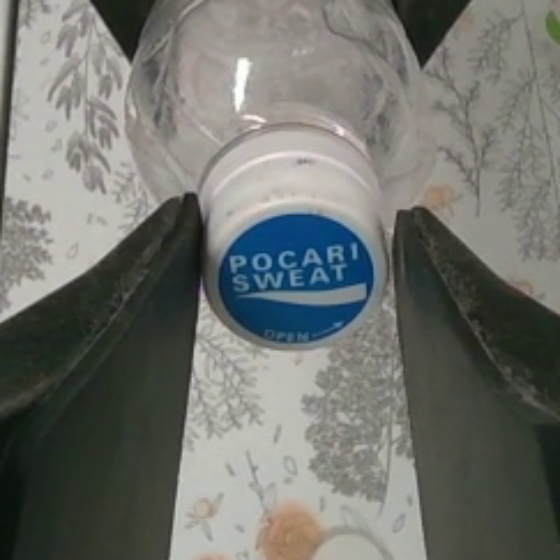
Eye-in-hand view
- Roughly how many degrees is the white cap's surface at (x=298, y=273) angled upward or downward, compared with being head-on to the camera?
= Downward by 35°
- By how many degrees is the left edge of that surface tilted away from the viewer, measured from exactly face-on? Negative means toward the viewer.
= -2
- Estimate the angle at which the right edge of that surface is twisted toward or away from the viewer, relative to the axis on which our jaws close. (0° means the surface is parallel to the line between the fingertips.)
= Away from the viewer by 2°
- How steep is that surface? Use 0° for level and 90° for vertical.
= 45°
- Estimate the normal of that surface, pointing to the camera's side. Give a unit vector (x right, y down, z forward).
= x=0.01, y=0.58, z=-0.82
